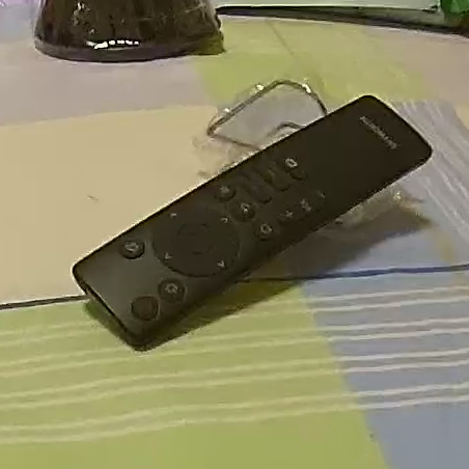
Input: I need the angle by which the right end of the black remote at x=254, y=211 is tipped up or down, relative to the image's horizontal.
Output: 32° up.
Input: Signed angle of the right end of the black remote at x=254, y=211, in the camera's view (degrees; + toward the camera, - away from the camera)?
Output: -29
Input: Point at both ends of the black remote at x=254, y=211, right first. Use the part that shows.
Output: x=413, y=119 and x=98, y=313
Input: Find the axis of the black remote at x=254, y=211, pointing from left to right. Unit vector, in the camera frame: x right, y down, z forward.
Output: [0.76, -0.50, 0.42]
